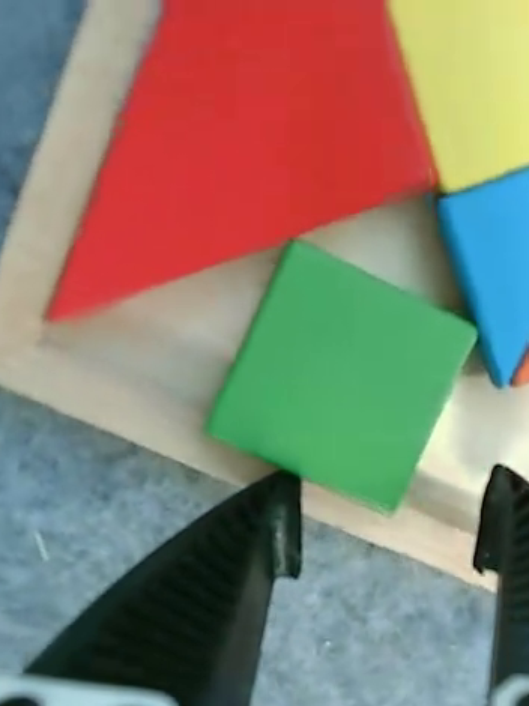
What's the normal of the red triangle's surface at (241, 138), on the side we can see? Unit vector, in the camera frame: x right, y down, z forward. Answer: x=-0.12, y=0.24, z=-0.96
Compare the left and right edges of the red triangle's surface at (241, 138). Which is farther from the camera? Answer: the left edge
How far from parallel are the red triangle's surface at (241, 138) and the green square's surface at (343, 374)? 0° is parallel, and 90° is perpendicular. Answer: 3°
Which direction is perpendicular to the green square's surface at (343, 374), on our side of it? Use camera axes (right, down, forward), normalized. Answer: x=-0.14, y=0.19, z=-0.97
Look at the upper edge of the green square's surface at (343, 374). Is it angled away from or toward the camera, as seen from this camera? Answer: toward the camera
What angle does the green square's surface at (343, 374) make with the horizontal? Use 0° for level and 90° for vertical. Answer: 3°
